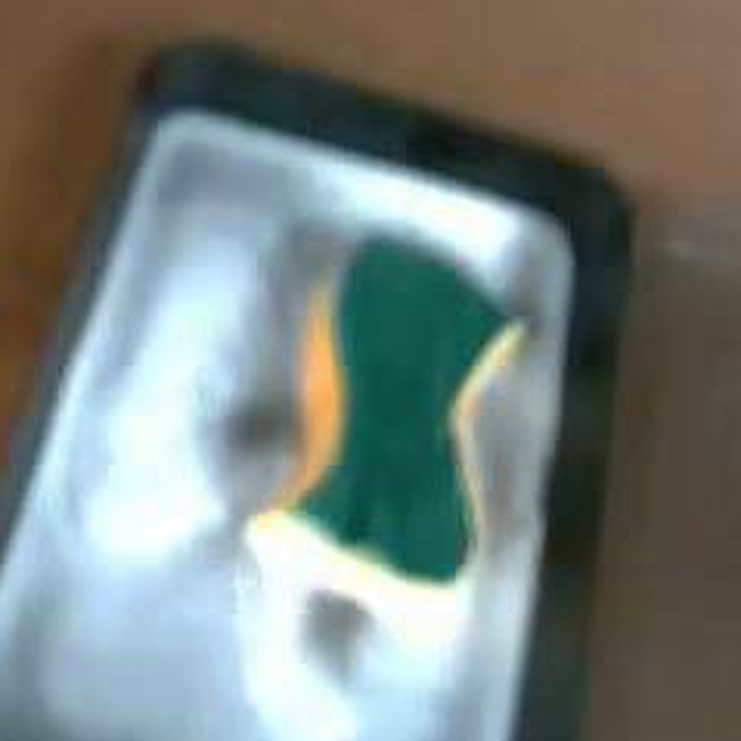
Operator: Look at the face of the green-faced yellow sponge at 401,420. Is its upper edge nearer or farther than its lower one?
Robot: Farther
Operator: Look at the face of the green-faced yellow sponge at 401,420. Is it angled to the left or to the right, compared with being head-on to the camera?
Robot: To the right
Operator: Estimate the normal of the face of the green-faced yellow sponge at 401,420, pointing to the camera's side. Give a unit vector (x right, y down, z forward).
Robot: x=0.26, y=-0.42, z=-0.87
